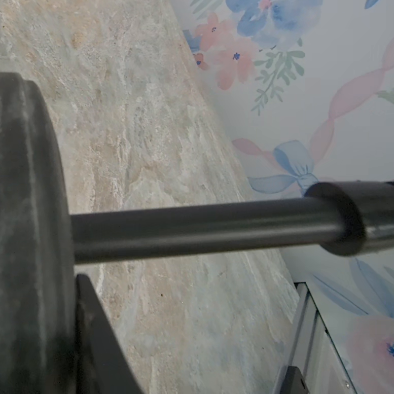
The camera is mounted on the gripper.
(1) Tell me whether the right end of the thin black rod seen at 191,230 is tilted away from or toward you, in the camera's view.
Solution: away
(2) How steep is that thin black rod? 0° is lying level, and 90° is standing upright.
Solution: 35°
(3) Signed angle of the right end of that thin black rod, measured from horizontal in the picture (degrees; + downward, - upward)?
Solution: -5
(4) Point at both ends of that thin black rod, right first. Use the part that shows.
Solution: 343,217 and 72,241
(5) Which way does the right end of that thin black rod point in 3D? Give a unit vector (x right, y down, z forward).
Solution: x=0.86, y=-0.11, z=0.50
